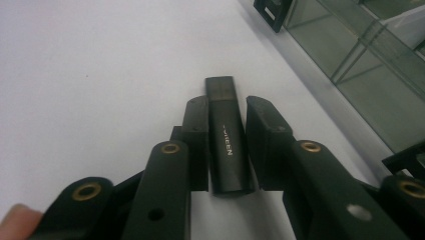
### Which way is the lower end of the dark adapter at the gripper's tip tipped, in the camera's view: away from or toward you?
toward me

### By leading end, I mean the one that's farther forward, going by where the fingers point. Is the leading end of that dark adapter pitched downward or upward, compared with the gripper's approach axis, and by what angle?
upward by 42°

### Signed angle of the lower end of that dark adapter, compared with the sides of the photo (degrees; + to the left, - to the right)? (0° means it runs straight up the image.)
-8

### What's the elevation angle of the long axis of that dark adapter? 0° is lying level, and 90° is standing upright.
4°

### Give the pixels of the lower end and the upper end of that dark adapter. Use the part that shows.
(234,195) and (218,76)

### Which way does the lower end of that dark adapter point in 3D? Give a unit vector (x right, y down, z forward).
(0.09, 0.87, -0.49)

